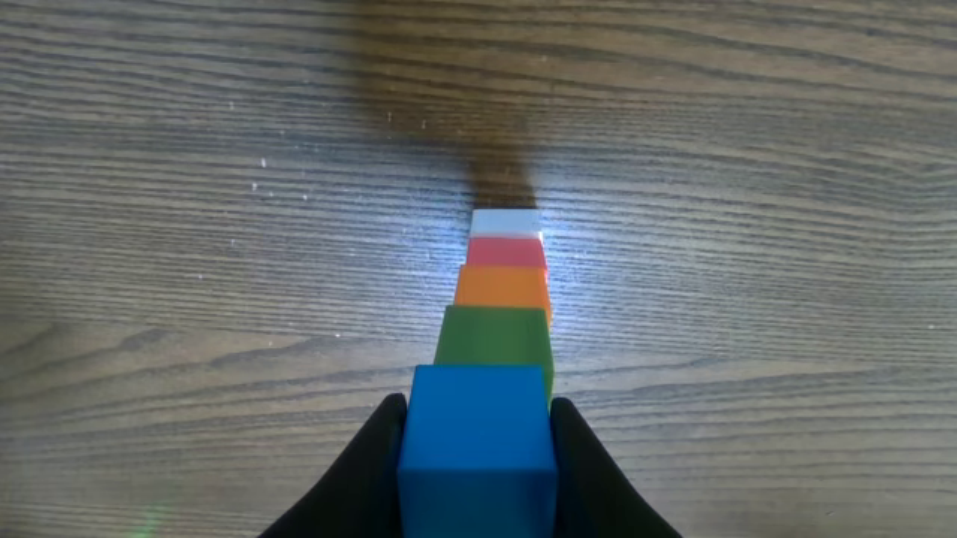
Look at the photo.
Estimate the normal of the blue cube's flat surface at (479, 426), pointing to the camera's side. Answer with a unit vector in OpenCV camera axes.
(0.01, -0.85, -0.53)
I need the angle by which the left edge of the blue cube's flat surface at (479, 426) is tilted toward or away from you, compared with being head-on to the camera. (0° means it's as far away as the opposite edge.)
0°.
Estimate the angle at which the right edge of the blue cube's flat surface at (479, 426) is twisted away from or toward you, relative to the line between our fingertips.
Toward by 1°.
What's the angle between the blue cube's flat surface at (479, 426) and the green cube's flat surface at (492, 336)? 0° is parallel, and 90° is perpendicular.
4°.
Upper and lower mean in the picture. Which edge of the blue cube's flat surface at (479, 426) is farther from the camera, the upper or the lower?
Upper.
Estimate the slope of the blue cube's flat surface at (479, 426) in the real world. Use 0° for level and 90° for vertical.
82°.
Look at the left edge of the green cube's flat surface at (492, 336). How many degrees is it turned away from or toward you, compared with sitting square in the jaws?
Away by 3°.
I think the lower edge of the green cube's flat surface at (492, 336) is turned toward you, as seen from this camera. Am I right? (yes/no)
Yes.
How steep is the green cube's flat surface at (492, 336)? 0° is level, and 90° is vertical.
78°.
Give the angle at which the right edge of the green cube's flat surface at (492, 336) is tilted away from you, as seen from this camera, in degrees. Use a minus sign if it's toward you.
-1
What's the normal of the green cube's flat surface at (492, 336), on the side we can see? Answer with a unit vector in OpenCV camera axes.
(-0.03, -0.81, -0.58)
